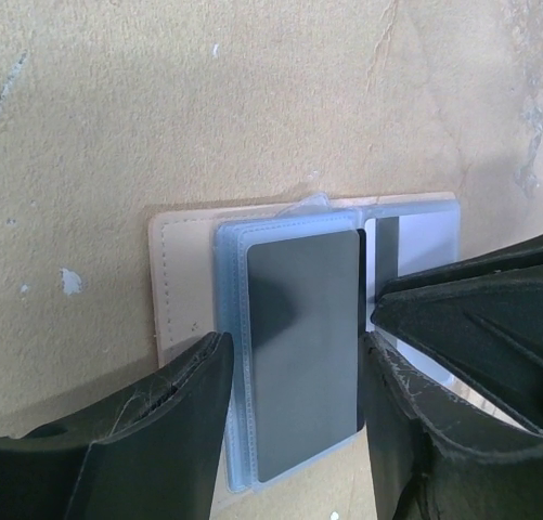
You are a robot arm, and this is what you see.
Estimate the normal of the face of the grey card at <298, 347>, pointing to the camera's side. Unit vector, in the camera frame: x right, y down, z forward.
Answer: [0.57, 0.15, -0.81]
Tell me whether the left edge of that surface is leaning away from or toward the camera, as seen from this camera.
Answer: toward the camera
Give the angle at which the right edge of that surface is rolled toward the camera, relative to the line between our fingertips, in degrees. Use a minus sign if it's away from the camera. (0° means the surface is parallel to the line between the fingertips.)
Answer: -40
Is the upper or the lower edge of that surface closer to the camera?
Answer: the upper edge
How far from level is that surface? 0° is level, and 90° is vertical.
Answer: 1 deg
